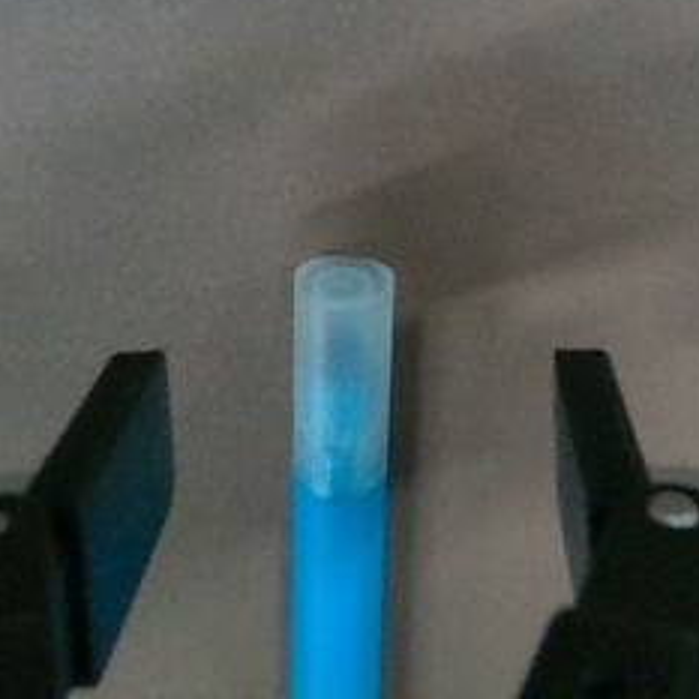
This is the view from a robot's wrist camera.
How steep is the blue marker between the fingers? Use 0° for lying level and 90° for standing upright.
3 degrees
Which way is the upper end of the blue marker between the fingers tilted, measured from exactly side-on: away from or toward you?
Toward
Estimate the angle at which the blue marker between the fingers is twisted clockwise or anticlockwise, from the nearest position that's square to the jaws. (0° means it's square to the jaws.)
Clockwise by 3 degrees
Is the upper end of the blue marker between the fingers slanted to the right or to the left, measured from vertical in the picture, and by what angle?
Right by 2 degrees
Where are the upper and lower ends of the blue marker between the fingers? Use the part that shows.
(346,259) and (333,698)
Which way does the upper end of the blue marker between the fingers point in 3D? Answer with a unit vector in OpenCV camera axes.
(0.02, -0.86, -0.50)
